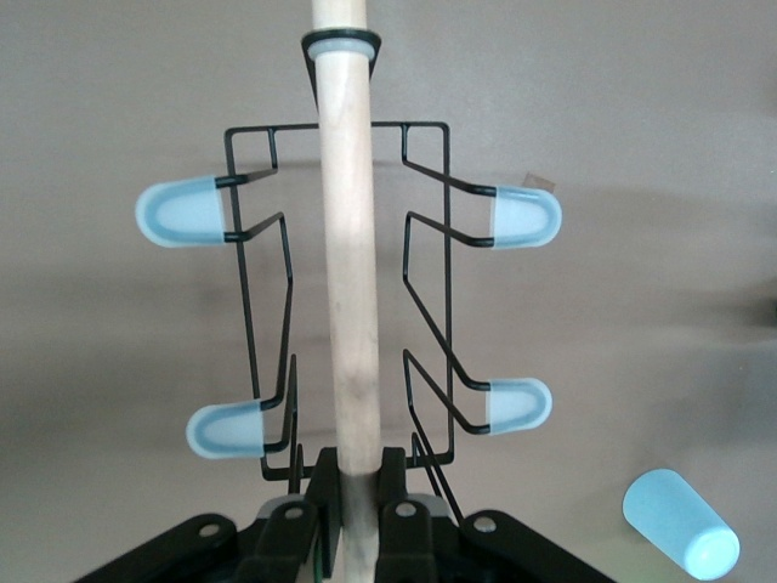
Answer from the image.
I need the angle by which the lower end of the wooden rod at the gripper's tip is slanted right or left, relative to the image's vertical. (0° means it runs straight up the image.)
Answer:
right by 3 degrees
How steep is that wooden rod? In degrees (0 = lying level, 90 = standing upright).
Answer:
0 degrees
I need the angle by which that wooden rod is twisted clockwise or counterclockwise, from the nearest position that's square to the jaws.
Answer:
0 degrees
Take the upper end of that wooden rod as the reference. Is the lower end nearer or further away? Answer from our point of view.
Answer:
further away
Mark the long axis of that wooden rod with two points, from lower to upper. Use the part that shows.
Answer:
column 364, row 582 and column 341, row 51
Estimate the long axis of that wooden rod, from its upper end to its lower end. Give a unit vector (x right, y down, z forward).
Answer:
(0.02, 0.98, 0.22)
